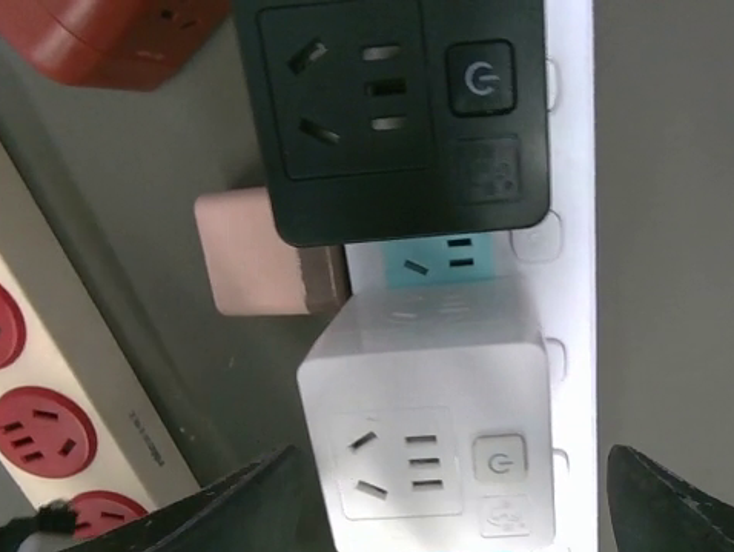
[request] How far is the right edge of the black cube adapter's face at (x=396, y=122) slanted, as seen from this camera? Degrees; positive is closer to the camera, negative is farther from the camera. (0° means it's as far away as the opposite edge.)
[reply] 5
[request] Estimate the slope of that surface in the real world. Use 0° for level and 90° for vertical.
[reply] 2°
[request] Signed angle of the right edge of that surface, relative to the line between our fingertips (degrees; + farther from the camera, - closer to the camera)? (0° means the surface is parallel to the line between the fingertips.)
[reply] 1
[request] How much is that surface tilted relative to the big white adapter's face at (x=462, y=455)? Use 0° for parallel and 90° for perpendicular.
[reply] 2°
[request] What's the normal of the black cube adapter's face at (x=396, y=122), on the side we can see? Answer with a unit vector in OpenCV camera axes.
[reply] [-0.13, 0.26, -0.96]
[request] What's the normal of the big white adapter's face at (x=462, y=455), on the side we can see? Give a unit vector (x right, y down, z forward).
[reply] [-0.15, 0.23, -0.96]
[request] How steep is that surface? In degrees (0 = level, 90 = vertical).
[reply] 1°
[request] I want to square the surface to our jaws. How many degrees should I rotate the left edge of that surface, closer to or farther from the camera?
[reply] 0°
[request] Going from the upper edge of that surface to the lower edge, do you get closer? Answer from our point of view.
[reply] no
